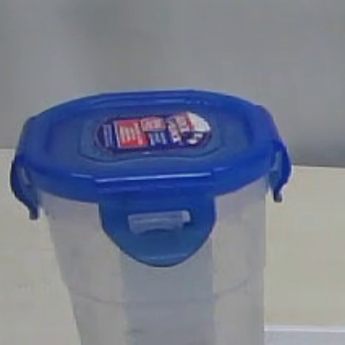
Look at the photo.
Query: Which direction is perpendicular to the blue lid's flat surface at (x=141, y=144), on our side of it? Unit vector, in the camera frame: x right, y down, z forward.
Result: (-0.06, -0.92, -0.40)
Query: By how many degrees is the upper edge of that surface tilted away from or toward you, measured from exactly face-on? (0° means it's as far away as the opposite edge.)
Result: 69° away.
